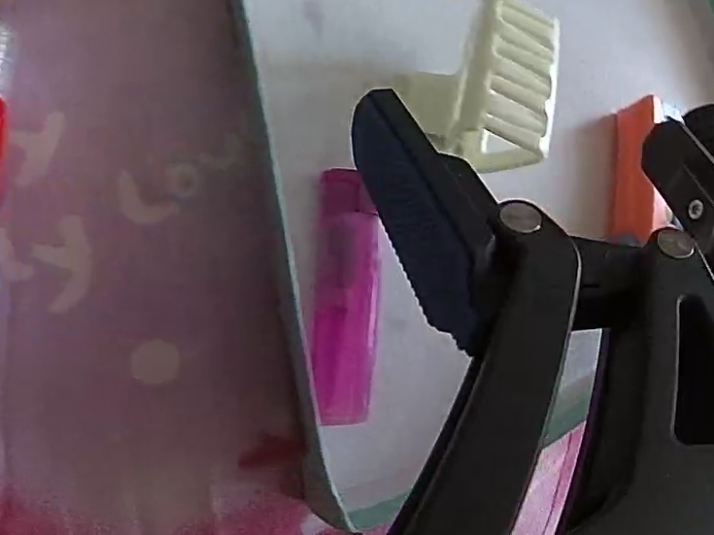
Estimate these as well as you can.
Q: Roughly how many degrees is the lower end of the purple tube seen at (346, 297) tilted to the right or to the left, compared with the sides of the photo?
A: left by 2°
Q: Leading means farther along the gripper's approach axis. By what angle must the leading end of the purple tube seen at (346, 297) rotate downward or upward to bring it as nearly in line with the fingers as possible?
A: turn it down by 41°
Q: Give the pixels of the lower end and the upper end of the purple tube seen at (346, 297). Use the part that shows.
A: (338, 425) and (347, 168)
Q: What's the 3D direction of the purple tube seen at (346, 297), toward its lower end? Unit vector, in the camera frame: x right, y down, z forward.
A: (0.02, 1.00, -0.04)
